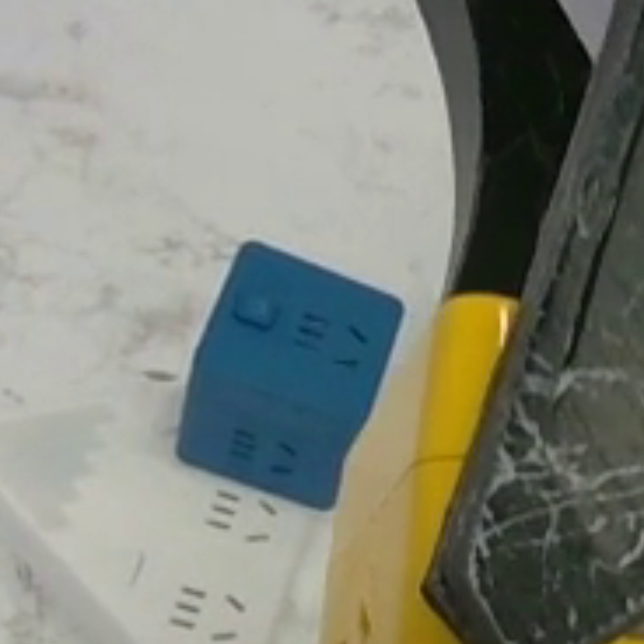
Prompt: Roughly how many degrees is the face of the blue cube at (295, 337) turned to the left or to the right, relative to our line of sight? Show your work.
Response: Normal (right, down, forward): [0.20, -0.58, -0.79]
Result: right by 13 degrees

